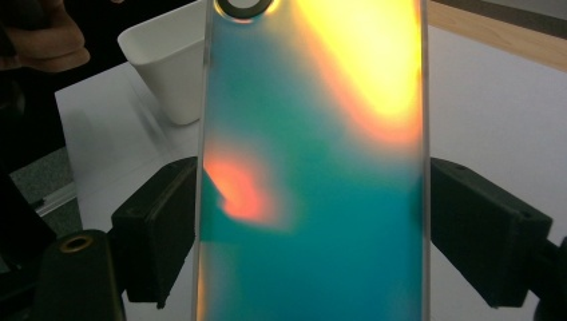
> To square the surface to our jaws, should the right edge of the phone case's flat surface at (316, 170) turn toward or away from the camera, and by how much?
turn it 3° away from the camera
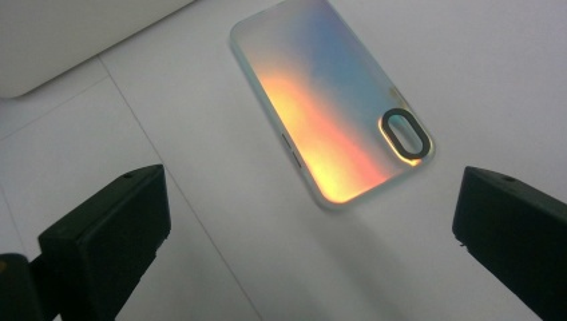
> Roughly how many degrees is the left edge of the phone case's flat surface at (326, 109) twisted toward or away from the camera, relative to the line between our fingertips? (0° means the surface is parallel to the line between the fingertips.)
4° away
